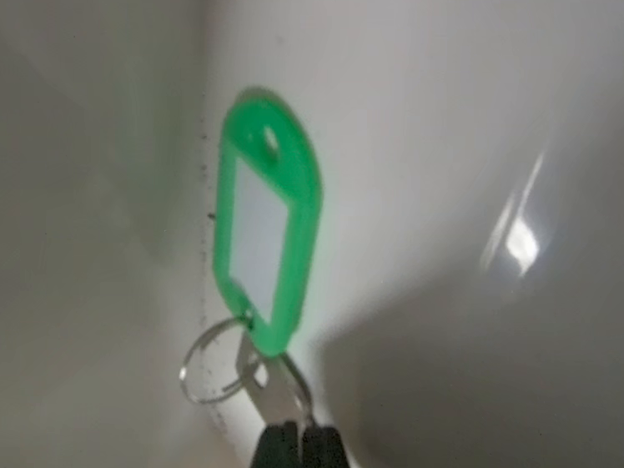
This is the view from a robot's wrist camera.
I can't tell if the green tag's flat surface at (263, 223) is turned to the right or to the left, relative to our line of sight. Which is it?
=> To the left.
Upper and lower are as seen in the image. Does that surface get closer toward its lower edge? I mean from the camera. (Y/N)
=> N
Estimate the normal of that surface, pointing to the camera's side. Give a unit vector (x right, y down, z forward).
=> x=-0.68, y=0.42, z=-0.60
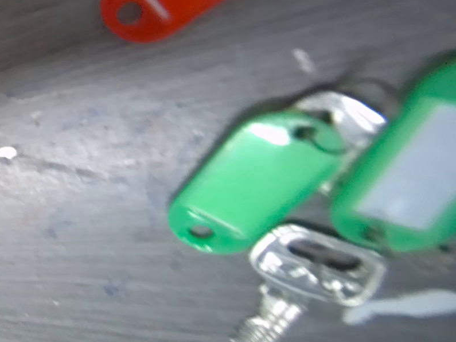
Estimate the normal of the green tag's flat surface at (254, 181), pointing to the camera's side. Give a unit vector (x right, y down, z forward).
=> x=0.07, y=0.51, z=-0.86
